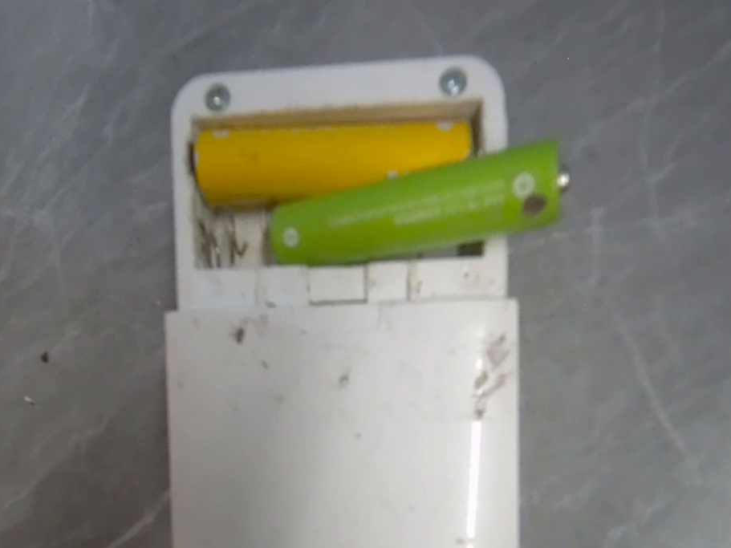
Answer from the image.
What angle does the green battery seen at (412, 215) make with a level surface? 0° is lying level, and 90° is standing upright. 2°.
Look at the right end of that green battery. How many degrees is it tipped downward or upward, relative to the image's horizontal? 13° up.
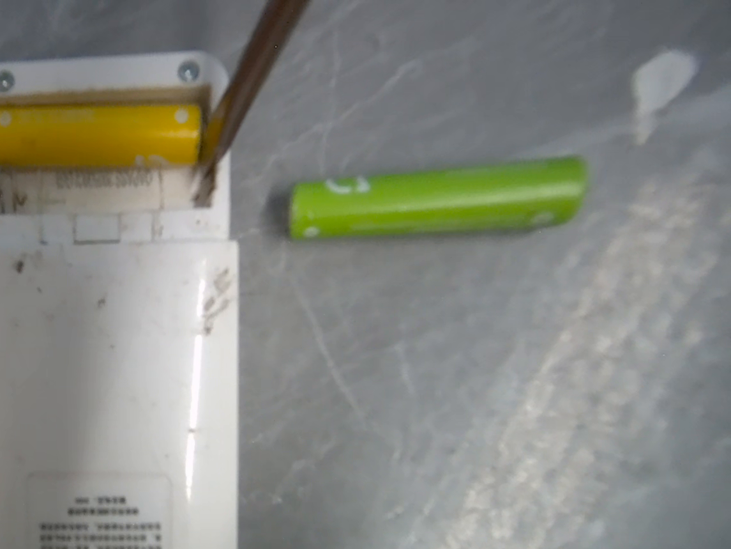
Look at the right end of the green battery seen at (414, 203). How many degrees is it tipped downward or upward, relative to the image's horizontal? 4° up.
